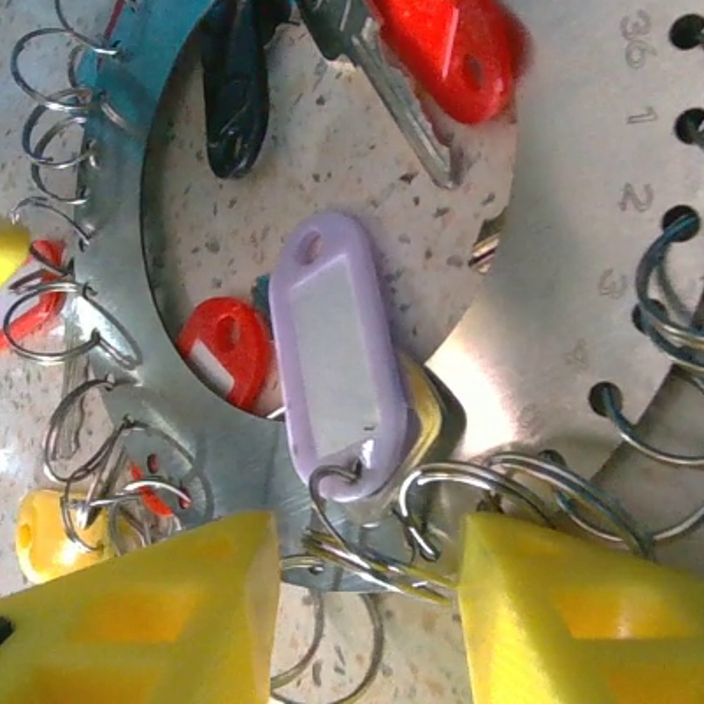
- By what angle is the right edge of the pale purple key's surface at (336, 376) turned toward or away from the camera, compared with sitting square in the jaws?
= Toward by 38°
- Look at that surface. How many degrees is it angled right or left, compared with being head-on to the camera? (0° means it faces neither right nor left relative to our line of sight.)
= Left by 40°
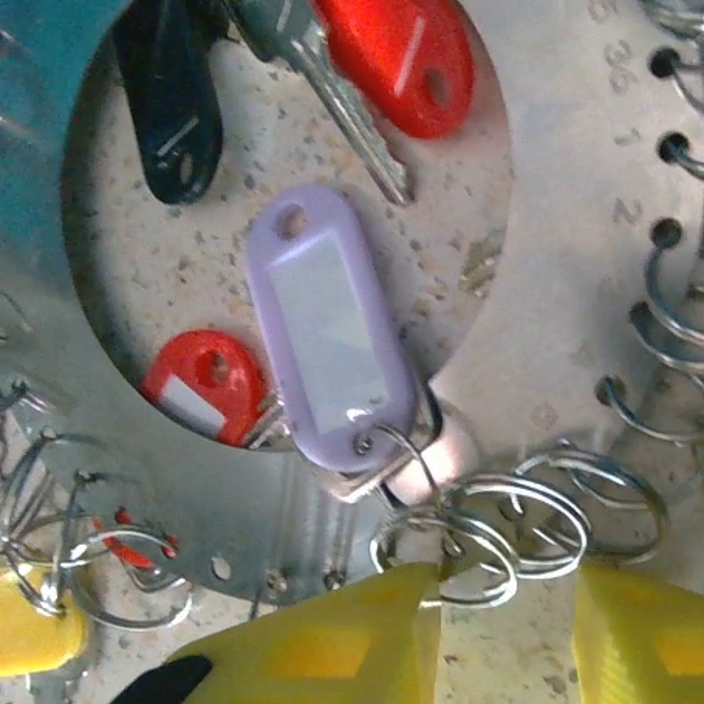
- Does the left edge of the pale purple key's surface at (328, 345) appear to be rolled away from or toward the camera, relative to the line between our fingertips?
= Away
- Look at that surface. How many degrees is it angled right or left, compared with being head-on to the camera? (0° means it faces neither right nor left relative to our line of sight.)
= Left by 32°
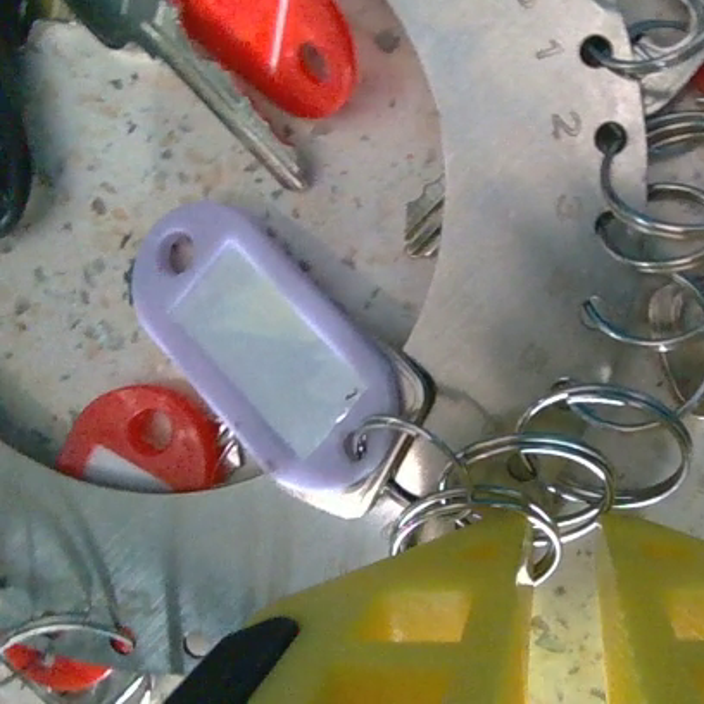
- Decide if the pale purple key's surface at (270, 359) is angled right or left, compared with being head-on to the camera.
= Left
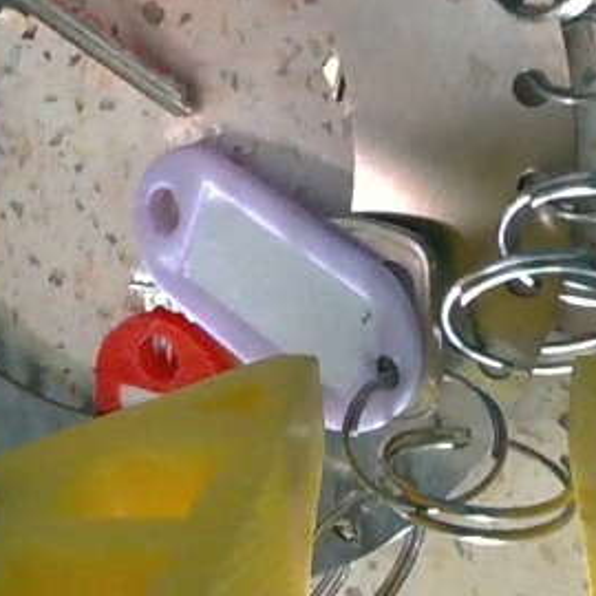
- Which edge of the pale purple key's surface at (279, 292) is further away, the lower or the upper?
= Lower
